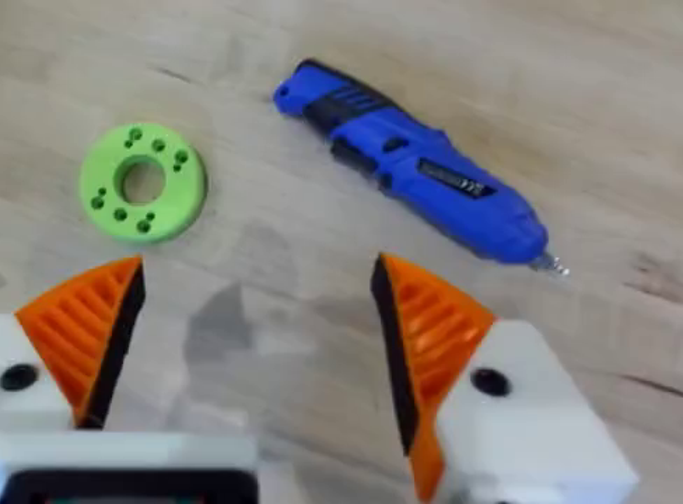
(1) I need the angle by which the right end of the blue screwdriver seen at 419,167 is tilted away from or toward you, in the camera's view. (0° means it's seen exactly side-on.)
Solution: 3 degrees toward
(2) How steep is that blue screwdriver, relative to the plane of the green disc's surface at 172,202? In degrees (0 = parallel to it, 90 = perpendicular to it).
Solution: 4 degrees
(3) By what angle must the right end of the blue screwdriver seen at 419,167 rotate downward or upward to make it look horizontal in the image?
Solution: turn it 36 degrees up
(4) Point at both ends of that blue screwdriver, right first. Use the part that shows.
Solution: 566,274 and 288,72
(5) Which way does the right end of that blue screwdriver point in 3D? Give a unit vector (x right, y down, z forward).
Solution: x=0.77, y=0.63, z=-0.05
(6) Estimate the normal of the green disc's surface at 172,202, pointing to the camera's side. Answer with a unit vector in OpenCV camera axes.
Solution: x=0.13, y=-0.12, z=-0.98
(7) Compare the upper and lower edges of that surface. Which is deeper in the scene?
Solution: upper
